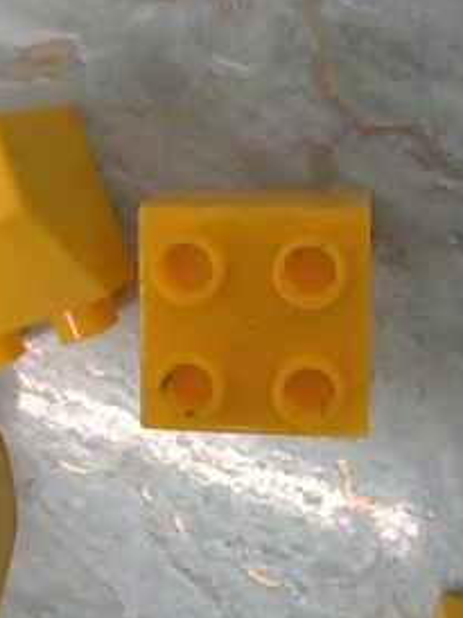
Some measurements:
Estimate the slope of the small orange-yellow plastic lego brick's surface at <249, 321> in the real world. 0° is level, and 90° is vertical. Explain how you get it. Normal (right, down, forward): x=-0.13, y=0.19, z=-0.97
Up: x=-0.15, y=0.26, z=-0.95
Result: 4°
